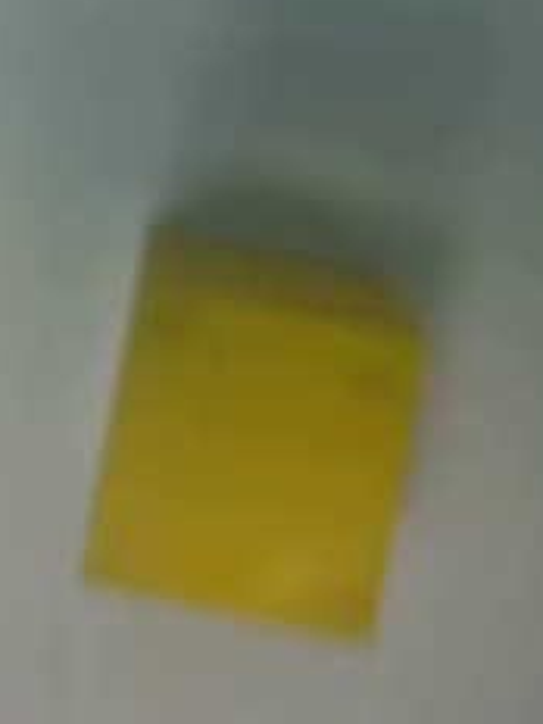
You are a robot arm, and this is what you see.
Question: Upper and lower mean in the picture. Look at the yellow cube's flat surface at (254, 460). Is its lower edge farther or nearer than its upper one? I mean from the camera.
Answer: farther

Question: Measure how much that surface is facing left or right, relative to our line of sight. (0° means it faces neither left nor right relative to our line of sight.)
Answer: right by 3°

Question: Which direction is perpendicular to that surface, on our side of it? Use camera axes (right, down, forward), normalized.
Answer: x=0.06, y=0.18, z=-0.98

